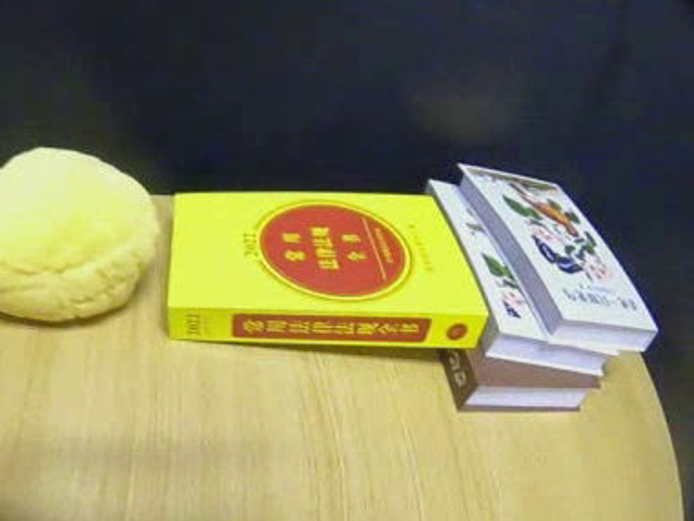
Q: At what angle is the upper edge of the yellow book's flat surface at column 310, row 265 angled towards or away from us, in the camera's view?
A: away by 50°
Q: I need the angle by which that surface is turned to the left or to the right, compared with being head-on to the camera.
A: right by 8°
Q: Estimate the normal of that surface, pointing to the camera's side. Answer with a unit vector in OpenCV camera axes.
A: (0.13, -0.77, -0.62)
